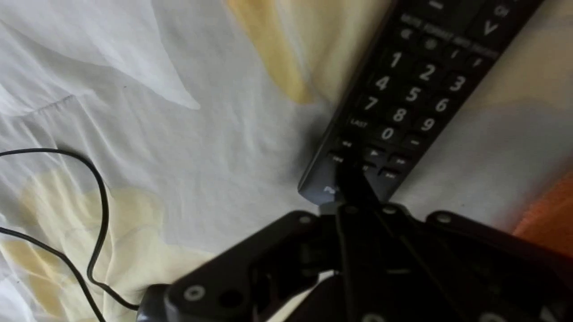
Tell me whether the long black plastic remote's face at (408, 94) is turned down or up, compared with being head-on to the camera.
Down
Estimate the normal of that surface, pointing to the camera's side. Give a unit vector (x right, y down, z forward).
(-0.14, 0.54, -0.83)
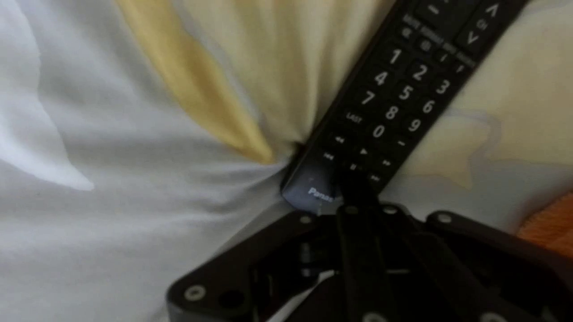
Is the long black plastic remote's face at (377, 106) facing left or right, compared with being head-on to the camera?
Right
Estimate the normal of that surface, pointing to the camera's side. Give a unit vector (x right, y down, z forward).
(0.08, 0.28, -0.96)
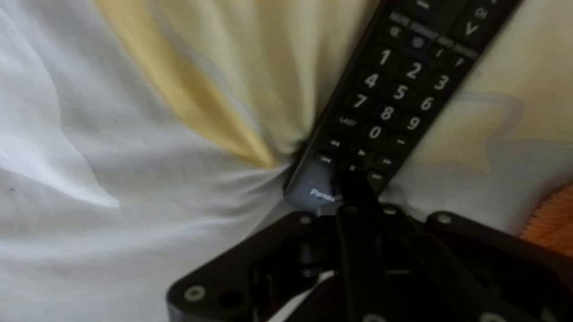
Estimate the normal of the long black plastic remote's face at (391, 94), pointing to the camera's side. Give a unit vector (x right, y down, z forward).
(-0.02, 0.36, -0.93)
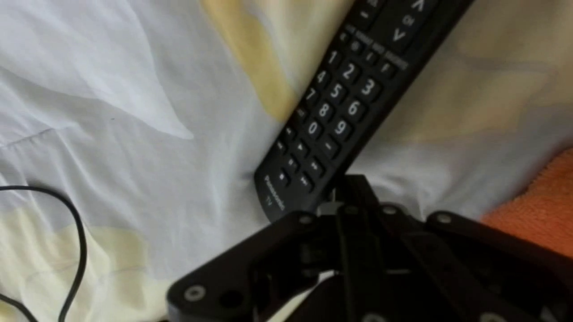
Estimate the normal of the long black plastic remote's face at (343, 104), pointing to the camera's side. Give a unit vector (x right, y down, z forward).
(-0.74, -0.06, -0.67)
